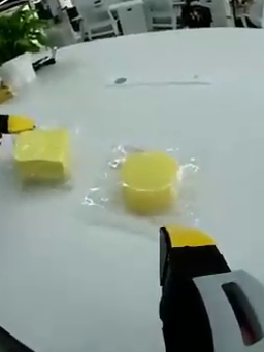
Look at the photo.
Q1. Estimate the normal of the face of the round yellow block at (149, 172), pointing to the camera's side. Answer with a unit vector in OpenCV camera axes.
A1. (-0.20, -0.62, -0.76)

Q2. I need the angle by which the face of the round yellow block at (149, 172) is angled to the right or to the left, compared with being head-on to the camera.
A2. Left by 11°

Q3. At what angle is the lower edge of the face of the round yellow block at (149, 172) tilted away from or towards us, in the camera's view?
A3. Towards by 39°

